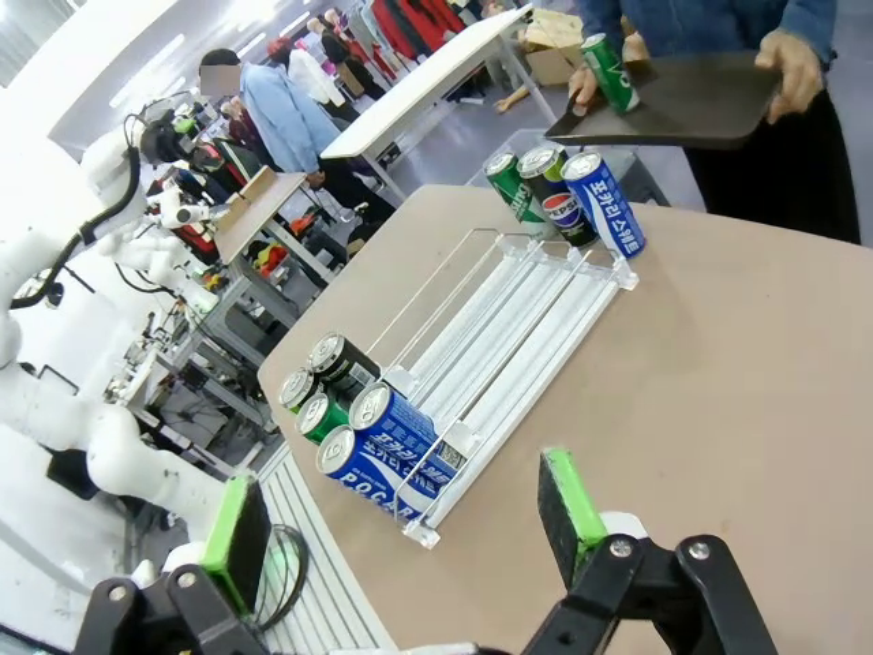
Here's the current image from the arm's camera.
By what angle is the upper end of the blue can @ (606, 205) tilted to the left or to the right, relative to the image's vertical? 32 degrees to the left
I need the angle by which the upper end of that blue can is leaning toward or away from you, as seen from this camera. 27 degrees toward me
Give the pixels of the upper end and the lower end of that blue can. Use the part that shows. (574, 156) and (635, 255)
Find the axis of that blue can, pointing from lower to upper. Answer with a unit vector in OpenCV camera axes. [-0.62, -0.65, -0.43]
